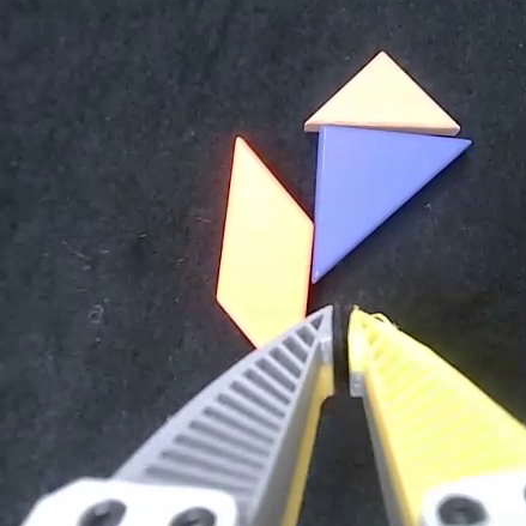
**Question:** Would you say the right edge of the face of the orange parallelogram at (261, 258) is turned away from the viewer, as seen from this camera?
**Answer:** Nope.

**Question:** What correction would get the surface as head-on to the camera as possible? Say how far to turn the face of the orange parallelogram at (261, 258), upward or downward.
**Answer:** Turn it 1 degree downward.

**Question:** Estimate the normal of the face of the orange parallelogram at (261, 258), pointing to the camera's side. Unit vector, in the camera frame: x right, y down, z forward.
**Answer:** x=-0.26, y=-0.01, z=-0.97

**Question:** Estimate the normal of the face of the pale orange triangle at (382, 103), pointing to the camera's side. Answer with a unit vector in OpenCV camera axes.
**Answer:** x=-0.09, y=-0.08, z=-0.99

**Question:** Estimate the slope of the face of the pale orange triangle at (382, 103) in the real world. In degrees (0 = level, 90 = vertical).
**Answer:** 3 degrees.

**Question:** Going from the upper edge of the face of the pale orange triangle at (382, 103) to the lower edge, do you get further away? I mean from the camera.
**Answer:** Nope.

